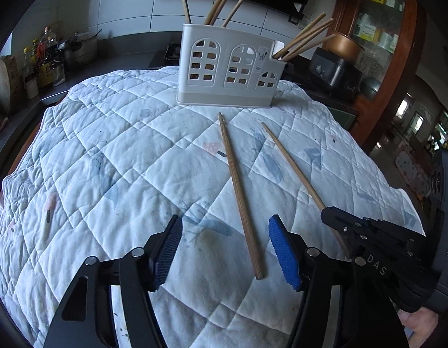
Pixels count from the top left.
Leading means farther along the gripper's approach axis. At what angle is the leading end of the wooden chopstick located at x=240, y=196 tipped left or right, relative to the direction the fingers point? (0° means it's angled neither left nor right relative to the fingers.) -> Left by 11 degrees.
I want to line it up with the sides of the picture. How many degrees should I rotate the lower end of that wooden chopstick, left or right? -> Turn it left by 14 degrees.
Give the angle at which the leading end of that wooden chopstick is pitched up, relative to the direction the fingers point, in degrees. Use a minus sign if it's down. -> 35
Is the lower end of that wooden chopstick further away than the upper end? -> No.
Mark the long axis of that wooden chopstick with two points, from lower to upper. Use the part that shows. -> x=259, y=279 and x=219, y=112
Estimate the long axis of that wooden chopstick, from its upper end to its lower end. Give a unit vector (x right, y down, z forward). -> [0.15, 0.76, -0.63]
